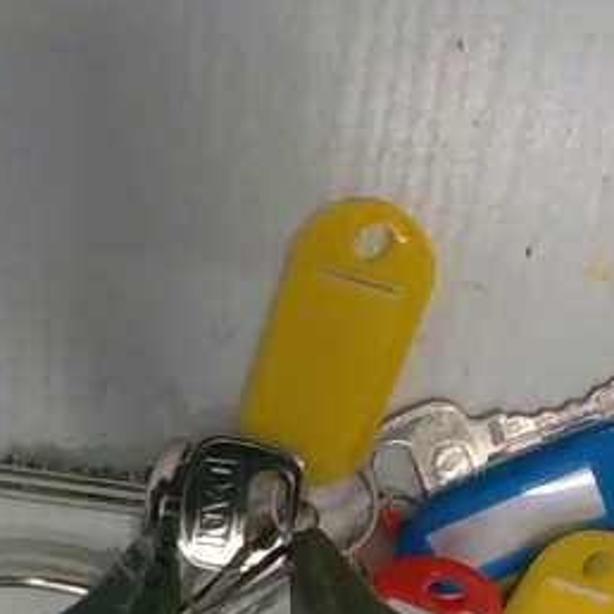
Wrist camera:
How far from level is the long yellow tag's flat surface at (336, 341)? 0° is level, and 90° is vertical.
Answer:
4 deg.
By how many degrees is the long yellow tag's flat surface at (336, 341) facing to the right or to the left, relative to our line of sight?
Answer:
5 deg right.
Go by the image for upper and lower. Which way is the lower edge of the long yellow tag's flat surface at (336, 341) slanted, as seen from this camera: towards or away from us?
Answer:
Away.
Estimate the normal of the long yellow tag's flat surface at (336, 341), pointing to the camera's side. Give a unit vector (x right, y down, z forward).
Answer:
(0.05, 0.28, -0.96)
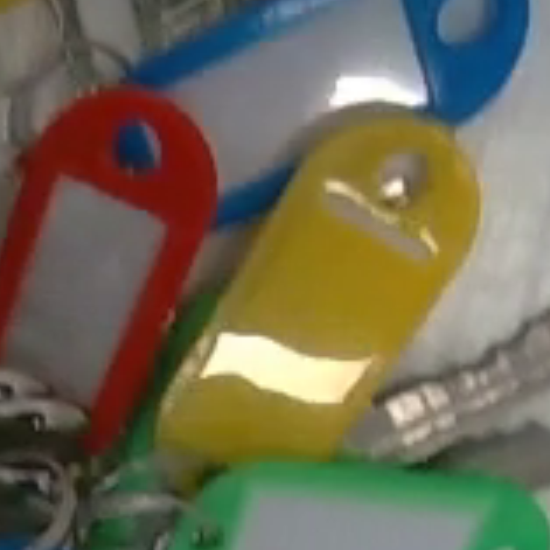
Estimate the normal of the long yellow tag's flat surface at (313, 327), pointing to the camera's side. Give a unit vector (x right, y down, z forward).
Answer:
(0.15, 0.05, -0.99)
